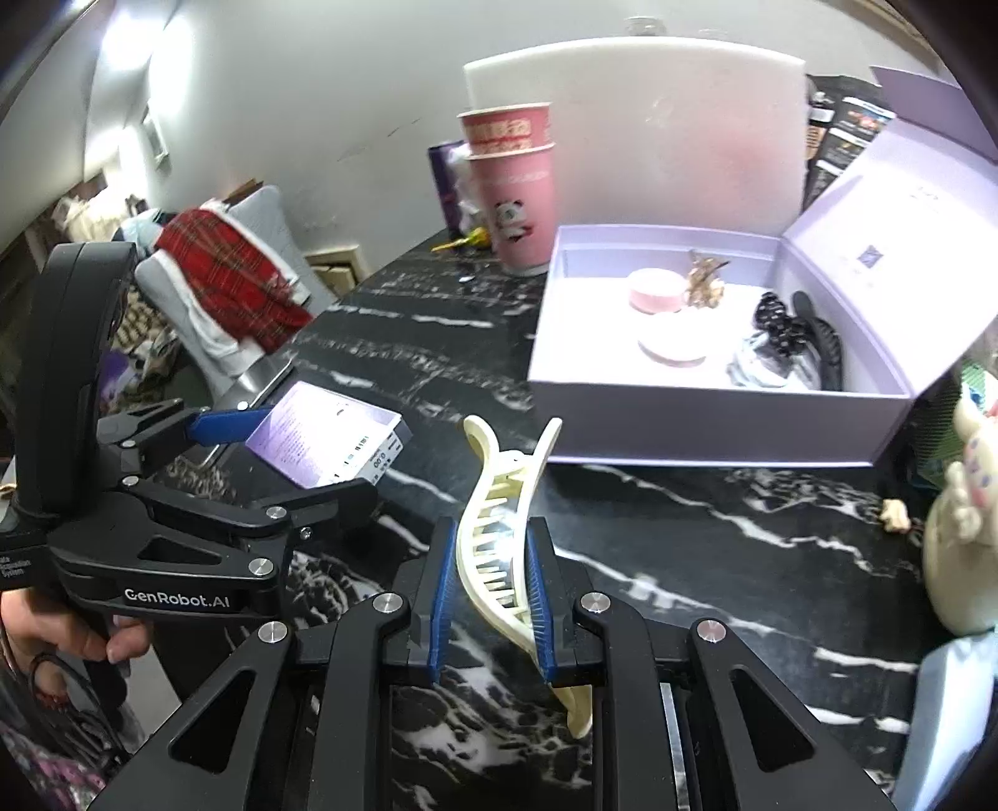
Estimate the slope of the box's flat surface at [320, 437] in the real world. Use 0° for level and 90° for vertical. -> 5 degrees
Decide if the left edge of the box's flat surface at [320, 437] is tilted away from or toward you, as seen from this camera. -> Away
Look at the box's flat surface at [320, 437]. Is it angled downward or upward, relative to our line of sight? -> Up
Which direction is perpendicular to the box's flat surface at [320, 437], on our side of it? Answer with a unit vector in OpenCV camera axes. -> x=-0.23, y=-0.65, z=-0.73
